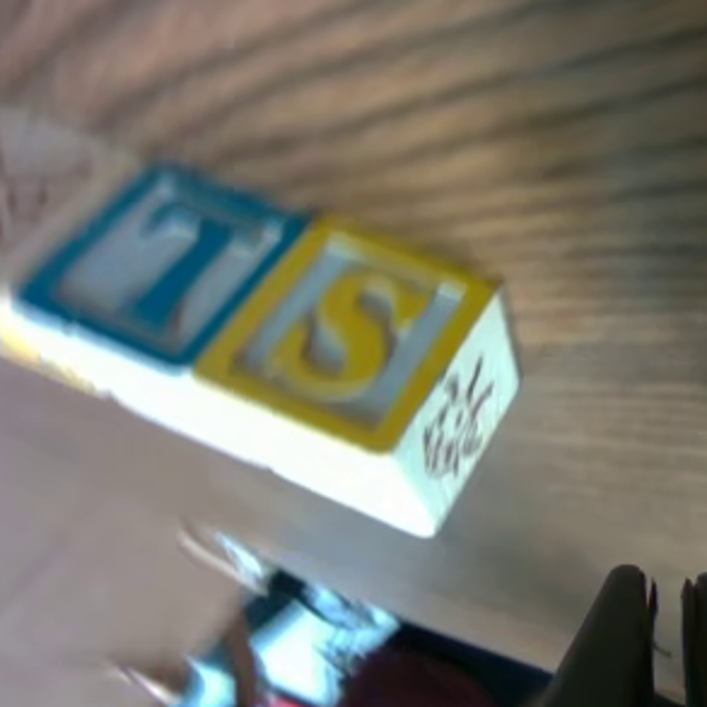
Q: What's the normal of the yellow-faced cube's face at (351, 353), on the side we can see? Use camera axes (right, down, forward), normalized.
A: [-0.23, -0.53, -0.81]
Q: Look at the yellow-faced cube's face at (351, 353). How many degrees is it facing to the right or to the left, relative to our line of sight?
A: 16° left.
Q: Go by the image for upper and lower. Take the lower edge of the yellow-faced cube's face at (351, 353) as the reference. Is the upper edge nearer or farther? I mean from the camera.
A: Farther.
